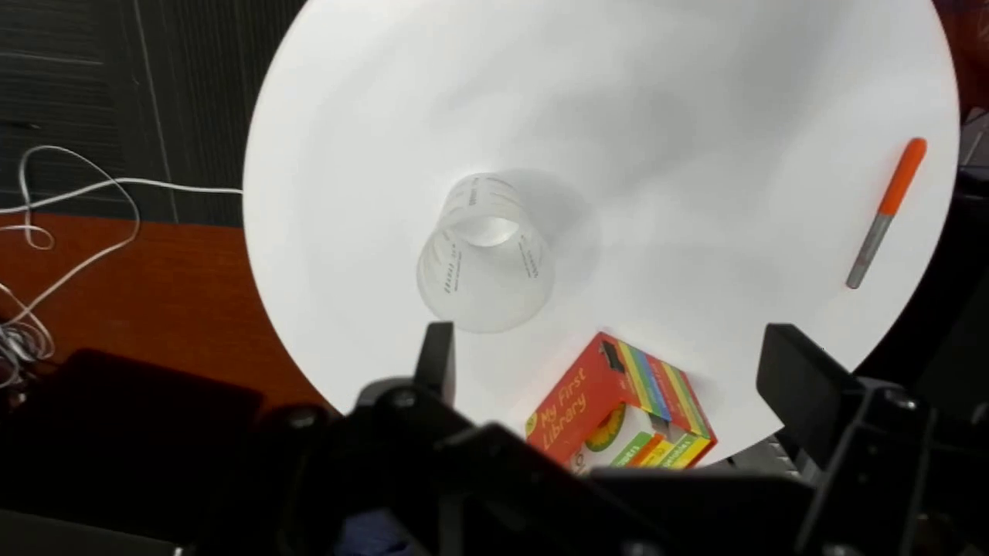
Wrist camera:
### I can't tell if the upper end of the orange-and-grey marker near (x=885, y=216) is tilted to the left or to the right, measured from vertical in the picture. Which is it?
Right

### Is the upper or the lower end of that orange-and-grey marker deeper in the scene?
Lower

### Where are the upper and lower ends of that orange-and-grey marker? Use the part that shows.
(x=922, y=138) and (x=850, y=287)

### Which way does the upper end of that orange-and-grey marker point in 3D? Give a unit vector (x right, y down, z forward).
(0.08, -0.85, -0.52)

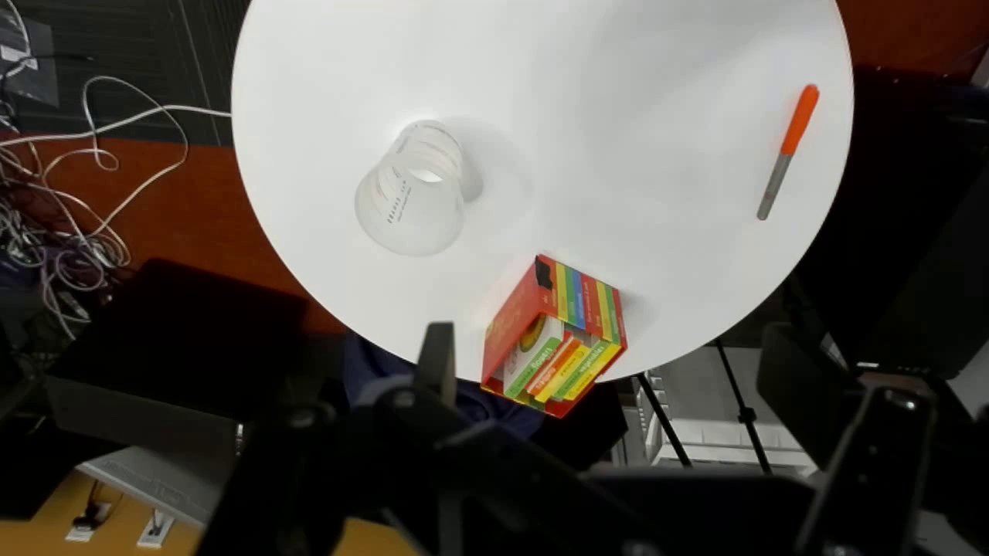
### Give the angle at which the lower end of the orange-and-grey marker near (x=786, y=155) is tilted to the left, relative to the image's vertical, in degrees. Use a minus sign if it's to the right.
22

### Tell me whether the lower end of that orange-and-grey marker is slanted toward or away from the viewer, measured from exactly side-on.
Away

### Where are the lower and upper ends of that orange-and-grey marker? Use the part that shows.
(x=760, y=219) and (x=814, y=85)

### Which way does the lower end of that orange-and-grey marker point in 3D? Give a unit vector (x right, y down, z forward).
(-0.02, 0.75, 0.66)

